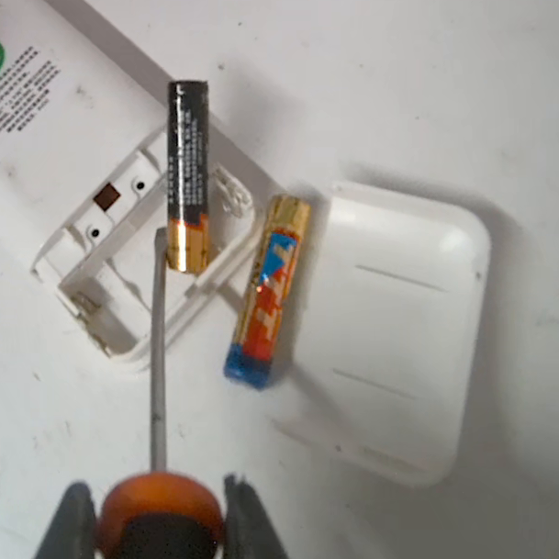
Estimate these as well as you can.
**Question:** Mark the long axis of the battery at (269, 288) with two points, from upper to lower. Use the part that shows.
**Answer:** (293, 196) and (243, 383)

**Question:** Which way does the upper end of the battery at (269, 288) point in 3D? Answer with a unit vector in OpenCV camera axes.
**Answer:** [0.28, -0.94, 0.19]

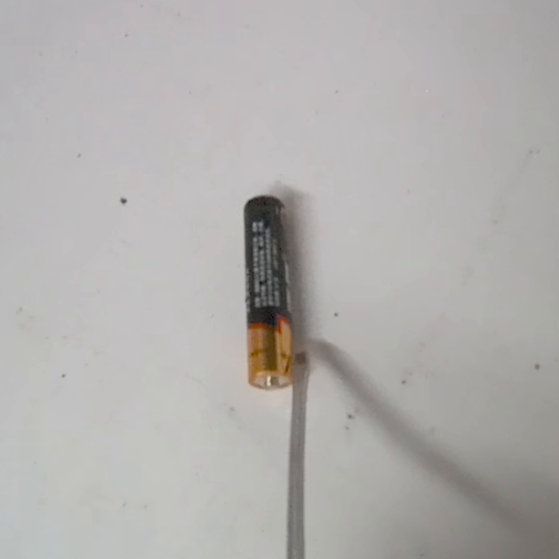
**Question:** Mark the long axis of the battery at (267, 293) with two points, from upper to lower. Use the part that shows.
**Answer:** (262, 195) and (272, 388)

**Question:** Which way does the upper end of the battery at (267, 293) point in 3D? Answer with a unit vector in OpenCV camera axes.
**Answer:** [-0.05, -0.85, 0.52]

